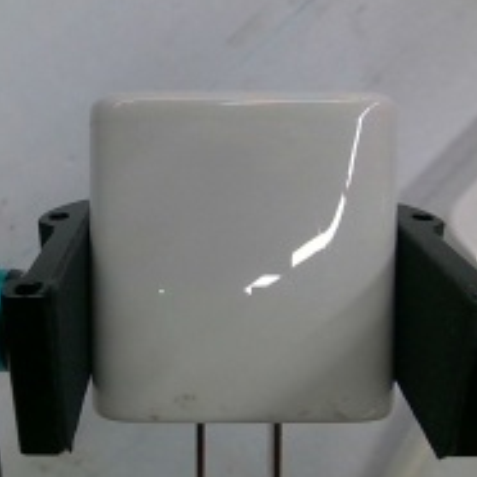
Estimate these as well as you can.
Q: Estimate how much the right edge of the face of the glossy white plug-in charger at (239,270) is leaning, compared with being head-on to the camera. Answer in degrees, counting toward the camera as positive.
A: -4
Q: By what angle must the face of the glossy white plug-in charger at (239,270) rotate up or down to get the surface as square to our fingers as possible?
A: turn it down by 13 degrees
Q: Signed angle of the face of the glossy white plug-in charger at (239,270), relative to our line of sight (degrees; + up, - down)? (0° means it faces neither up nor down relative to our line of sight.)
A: -8
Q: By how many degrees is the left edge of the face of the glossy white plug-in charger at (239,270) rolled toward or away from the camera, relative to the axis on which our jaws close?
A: away by 2 degrees
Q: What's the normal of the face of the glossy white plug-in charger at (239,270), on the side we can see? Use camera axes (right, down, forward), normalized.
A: x=0.07, y=0.09, z=-0.99
